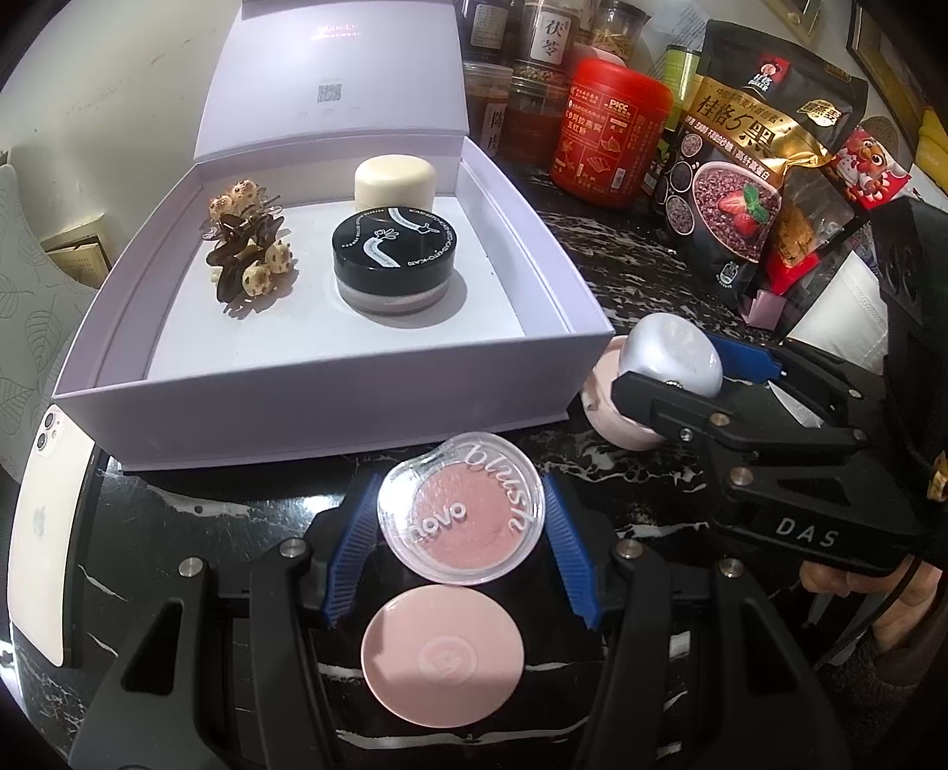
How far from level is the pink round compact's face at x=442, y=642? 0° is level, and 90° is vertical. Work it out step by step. Normal (right, down, forward): [0.24, -0.55, -0.80]
Up: [0.18, -0.56, -0.81]
Result: 4 degrees
